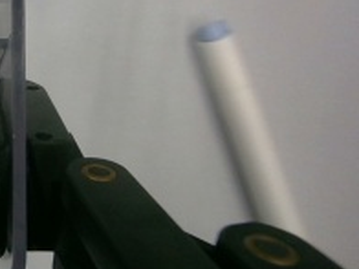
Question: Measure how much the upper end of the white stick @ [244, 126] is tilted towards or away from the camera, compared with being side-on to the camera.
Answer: 6 degrees towards the camera

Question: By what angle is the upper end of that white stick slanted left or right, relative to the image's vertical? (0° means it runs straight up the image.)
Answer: 19 degrees left

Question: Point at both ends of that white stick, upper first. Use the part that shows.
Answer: [208, 24] and [282, 237]

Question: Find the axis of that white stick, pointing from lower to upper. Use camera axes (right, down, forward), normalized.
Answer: [-0.28, -0.96, -0.08]

